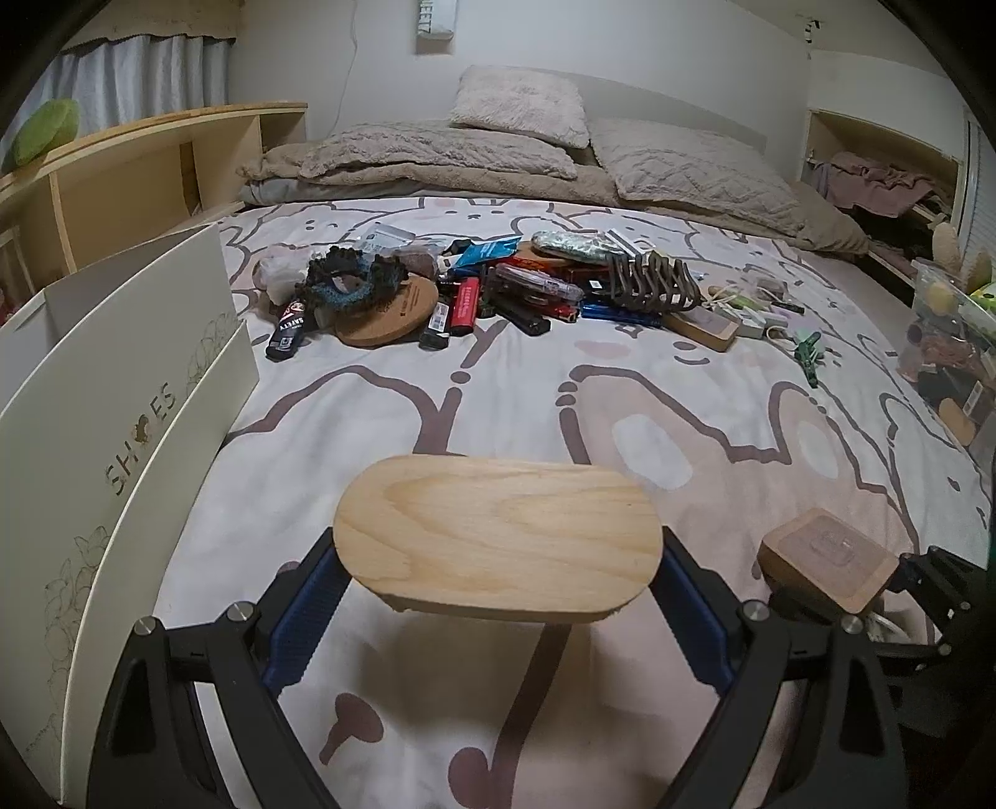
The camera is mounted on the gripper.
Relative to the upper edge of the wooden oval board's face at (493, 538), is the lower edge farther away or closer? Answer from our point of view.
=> closer
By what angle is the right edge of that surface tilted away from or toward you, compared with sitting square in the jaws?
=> 1° toward me
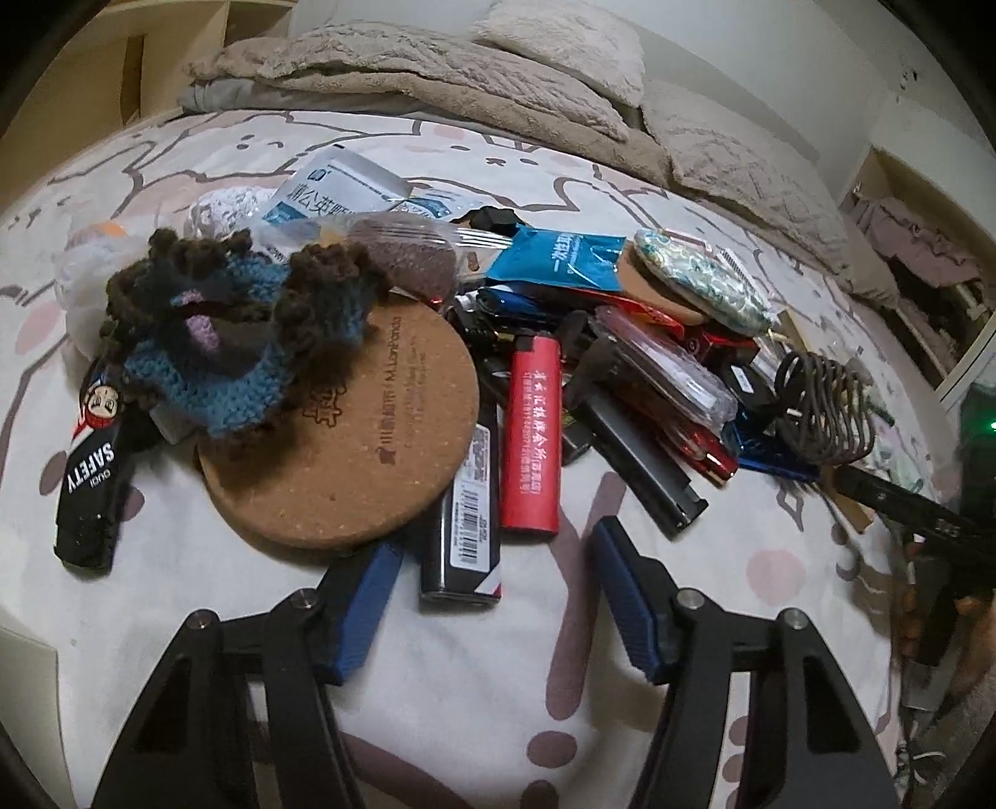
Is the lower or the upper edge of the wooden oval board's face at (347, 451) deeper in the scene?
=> the upper edge
